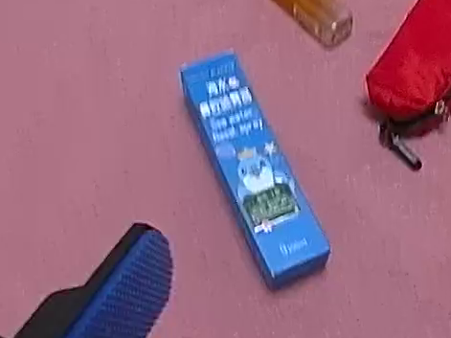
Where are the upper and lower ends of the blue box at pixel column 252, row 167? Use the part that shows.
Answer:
column 203, row 57 and column 307, row 275
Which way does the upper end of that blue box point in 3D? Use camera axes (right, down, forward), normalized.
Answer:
[-0.38, -0.84, 0.38]
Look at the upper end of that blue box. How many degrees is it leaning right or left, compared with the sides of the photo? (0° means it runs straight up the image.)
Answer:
Left by 26°.
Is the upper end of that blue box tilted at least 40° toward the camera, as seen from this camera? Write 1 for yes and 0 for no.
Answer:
0
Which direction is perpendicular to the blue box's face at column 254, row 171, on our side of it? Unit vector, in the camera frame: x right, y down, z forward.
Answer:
[-0.09, -0.38, -0.92]
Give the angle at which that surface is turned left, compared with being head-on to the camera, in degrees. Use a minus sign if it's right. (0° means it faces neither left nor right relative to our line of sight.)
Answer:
3
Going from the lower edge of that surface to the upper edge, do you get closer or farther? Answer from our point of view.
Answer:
Farther.
